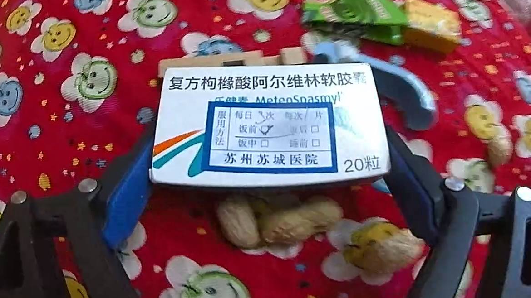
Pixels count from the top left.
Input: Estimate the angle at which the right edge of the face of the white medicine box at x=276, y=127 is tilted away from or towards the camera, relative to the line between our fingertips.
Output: 1 degree towards the camera
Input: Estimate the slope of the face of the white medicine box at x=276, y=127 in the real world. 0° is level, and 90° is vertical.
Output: 5 degrees
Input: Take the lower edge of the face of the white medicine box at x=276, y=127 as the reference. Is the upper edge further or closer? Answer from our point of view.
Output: Further
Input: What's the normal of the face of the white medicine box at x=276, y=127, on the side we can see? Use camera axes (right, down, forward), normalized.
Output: [-0.02, -0.22, -0.97]
